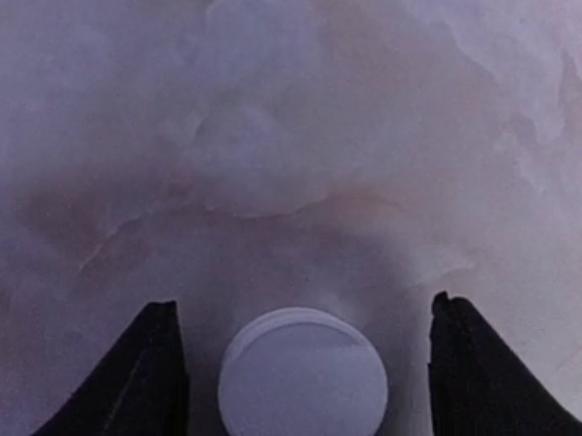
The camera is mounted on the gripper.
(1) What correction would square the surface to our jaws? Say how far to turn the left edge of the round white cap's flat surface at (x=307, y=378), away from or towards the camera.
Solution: turn it 5° away from the camera
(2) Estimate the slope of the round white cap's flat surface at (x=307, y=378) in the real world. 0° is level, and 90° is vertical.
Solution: 2°
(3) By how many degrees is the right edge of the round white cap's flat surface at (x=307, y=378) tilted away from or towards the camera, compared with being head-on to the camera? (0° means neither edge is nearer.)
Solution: 5° away from the camera
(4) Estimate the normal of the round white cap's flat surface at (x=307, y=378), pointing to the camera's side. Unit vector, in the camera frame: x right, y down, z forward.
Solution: x=0.07, y=-0.13, z=-0.99
